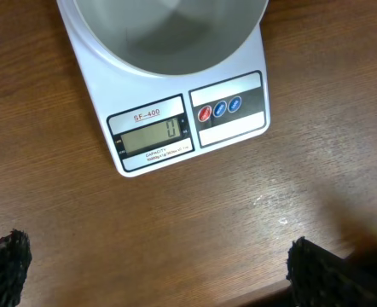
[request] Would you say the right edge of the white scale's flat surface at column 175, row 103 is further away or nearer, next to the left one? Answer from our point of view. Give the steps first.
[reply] Normal (right, down, forward): (0.28, 0.35, -0.89)
Result: Further away.
